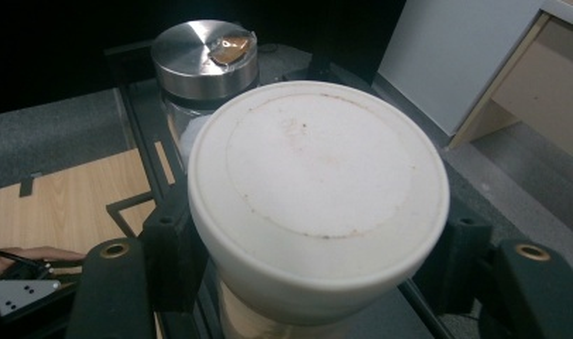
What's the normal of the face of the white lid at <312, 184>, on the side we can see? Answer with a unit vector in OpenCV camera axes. x=0.08, y=-0.61, z=-0.79
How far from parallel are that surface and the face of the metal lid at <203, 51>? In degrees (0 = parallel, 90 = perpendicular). 4 deg
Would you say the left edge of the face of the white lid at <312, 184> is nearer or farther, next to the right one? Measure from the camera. Nearer
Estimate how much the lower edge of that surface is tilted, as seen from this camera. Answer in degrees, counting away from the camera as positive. -35
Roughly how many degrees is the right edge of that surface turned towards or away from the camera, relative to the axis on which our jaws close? 2 deg away from the camera
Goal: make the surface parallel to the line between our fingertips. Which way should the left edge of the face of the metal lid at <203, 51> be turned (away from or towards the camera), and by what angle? 0 deg
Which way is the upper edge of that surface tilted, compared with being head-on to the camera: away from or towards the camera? Away from the camera
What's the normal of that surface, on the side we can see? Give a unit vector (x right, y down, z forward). x=0.04, y=-0.57, z=-0.82
